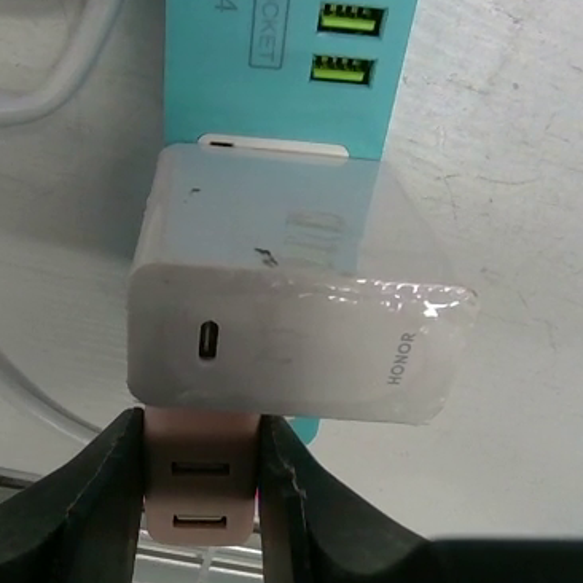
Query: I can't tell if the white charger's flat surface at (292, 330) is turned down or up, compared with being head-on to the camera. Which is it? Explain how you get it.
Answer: Normal (right, down, forward): x=0.09, y=0.49, z=-0.87
Result: down
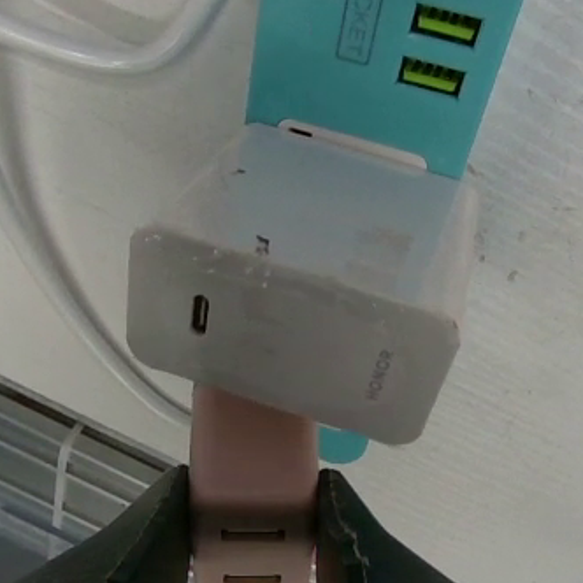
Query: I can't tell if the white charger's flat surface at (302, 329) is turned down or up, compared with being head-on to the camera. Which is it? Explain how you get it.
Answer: Normal (right, down, forward): x=-0.26, y=0.46, z=-0.85
Result: down
